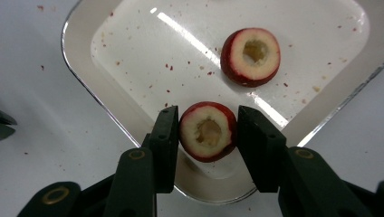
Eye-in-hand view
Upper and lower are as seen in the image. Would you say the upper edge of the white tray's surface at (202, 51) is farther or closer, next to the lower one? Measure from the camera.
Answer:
Farther.
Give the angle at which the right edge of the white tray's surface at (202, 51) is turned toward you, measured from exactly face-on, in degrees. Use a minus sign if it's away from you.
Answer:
8
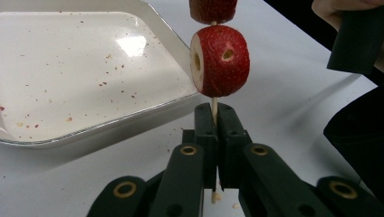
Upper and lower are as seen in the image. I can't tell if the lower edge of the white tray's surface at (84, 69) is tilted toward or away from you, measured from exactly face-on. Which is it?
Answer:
Toward.
